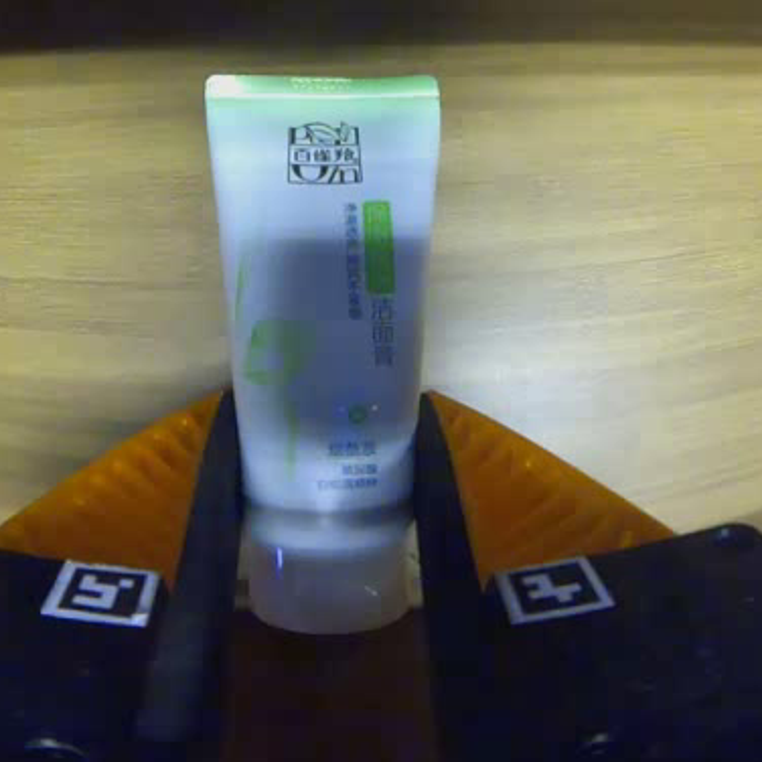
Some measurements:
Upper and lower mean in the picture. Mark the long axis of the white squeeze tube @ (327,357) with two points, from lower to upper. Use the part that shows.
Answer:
(337,635) and (319,72)
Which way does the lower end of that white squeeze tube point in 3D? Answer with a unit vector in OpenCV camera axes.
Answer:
x=0.01, y=0.92, z=0.40
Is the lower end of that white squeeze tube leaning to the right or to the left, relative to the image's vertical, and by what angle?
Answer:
2 deg to the right
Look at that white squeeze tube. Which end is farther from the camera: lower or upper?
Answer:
the lower end
